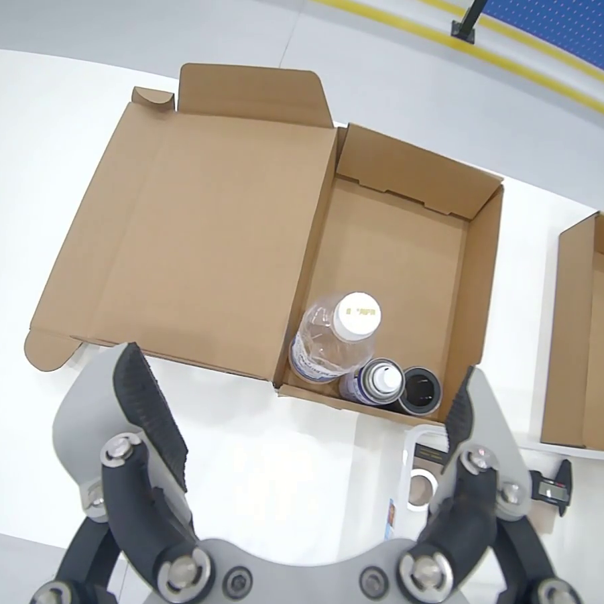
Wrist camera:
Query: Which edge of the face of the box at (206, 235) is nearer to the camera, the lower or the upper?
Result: The lower edge
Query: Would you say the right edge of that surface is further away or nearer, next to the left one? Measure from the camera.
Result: Nearer
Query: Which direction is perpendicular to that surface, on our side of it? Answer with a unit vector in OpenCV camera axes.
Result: x=-0.09, y=-0.36, z=-0.93
